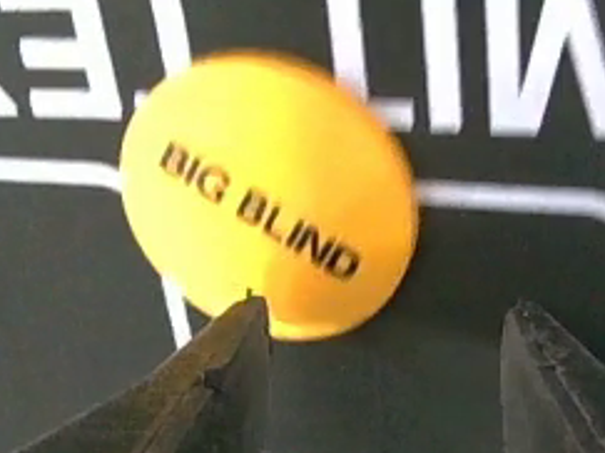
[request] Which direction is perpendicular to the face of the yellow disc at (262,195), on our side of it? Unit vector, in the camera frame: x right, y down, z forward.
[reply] (-0.34, 0.46, -0.82)
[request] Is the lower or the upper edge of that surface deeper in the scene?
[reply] Lower
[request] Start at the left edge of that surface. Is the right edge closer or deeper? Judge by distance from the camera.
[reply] Closer
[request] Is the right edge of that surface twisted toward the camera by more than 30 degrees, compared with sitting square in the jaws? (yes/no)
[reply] No
